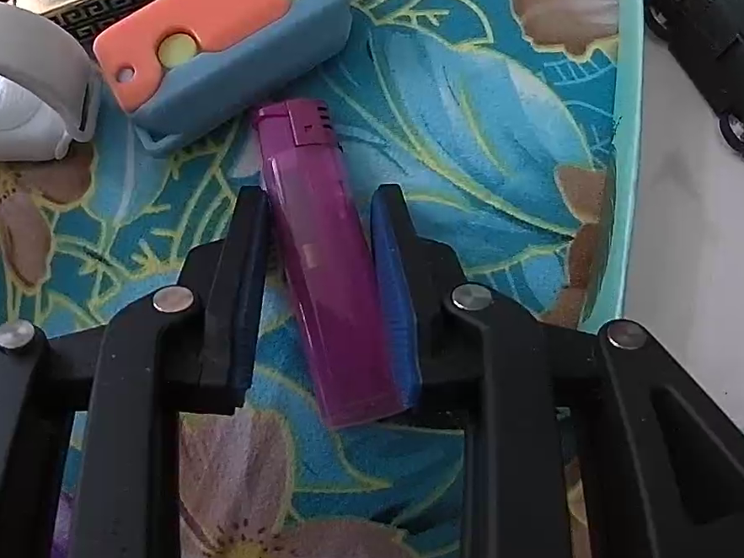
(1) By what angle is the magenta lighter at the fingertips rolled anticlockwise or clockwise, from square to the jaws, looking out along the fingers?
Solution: 16° anticlockwise
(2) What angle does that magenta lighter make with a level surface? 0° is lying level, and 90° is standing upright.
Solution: 0°
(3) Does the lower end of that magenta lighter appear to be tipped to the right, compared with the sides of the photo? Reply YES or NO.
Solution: YES
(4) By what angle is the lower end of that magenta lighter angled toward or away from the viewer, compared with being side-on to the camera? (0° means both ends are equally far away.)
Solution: 9° toward the viewer
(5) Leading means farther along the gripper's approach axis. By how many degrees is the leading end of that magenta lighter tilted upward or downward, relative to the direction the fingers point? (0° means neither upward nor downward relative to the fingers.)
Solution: 45° upward
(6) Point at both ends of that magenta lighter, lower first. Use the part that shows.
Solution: (361, 423) and (292, 99)
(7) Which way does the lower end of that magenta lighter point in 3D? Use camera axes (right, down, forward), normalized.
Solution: (0.23, 0.97, -0.09)
